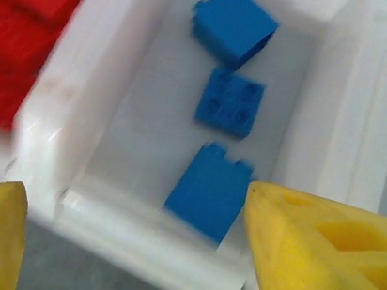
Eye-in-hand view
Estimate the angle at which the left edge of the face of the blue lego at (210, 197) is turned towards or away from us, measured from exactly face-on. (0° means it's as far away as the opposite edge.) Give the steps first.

Normal (right, down, forward): [0.04, -0.15, -0.99]
Result: 5° towards

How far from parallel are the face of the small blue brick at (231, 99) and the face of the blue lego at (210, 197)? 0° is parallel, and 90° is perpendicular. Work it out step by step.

Normal (right, down, forward): [0.02, -0.15, -0.99]
Other normal: [0.04, -0.15, -0.99]
Result: 1°

